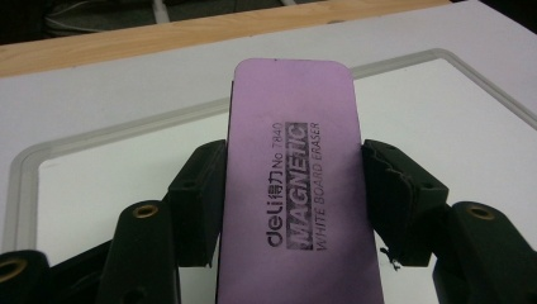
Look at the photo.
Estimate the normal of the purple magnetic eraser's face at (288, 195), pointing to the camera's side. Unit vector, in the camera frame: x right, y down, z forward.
(0.04, -0.41, -0.91)

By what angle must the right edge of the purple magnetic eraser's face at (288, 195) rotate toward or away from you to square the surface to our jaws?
turn it toward me by 2 deg

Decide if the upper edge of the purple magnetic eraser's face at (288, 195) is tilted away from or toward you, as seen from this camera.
away from me

